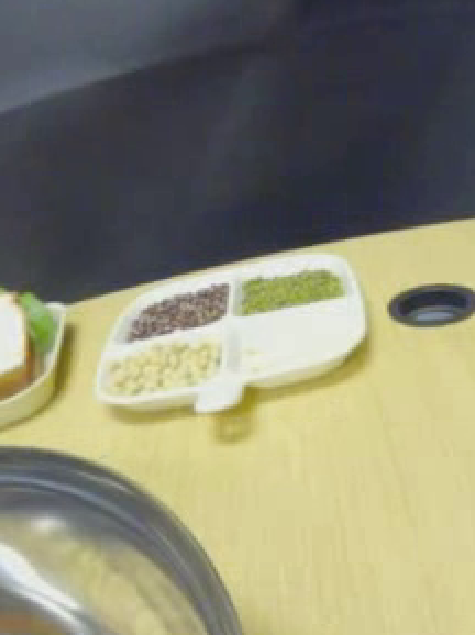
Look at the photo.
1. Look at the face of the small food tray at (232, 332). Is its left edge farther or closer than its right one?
Farther.
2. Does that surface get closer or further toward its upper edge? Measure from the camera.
Further.
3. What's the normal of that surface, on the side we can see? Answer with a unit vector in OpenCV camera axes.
x=-0.28, y=-0.86, z=-0.43
